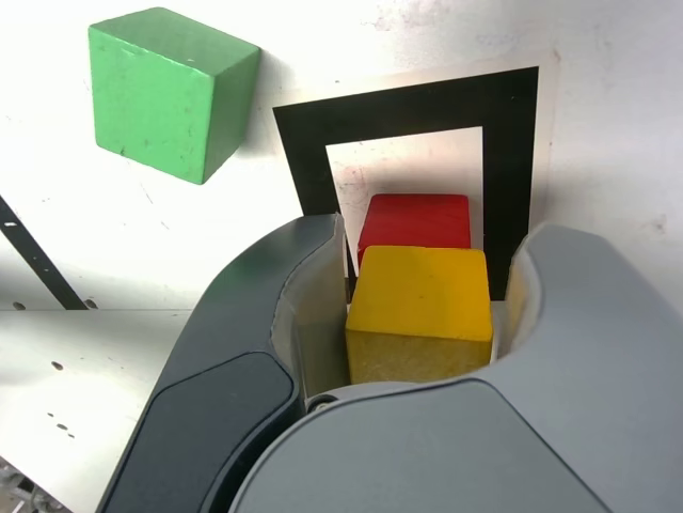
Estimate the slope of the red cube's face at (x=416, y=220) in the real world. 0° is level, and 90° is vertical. 89°.
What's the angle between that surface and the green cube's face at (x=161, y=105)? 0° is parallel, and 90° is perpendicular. 88°.
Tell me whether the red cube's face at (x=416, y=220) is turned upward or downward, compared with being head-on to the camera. Up.
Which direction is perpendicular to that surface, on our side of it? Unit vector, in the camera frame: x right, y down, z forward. x=-0.12, y=-0.79, z=-0.61
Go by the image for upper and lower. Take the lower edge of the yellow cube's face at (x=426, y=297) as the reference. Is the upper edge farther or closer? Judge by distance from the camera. Farther.
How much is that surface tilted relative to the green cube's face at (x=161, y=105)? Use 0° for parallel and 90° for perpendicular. 85°.
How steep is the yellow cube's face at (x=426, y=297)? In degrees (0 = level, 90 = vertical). 86°.
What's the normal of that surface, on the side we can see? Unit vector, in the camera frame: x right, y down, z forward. x=-0.13, y=-0.75, z=-0.65
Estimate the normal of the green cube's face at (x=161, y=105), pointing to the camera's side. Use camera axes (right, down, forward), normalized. x=-0.17, y=0.59, z=-0.79
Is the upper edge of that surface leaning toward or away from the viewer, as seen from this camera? Toward.
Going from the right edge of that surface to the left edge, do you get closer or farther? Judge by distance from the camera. Farther.
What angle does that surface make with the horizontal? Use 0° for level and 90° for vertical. 2°.
